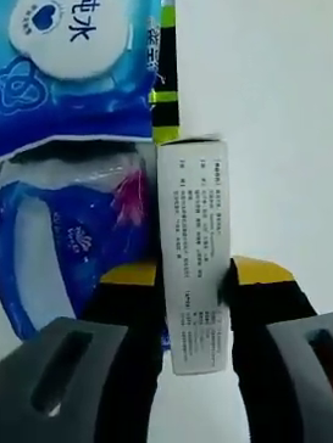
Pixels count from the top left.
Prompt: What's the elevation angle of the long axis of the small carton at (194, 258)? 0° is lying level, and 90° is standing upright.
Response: 7 degrees.

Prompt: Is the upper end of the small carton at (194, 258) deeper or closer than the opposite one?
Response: Closer.

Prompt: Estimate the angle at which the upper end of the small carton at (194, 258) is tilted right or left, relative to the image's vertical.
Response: Left by 1 degree.

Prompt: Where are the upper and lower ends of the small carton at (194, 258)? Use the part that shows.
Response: (192, 139) and (196, 374)

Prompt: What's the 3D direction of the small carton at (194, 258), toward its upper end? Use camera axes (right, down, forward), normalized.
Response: (-0.01, -0.99, -0.11)

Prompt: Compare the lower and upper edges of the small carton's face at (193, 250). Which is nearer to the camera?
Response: Upper.

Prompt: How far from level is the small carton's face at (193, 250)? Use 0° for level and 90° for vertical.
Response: 8 degrees.

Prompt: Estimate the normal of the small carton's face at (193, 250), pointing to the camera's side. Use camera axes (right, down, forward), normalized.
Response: (0.02, 0.10, -1.00)

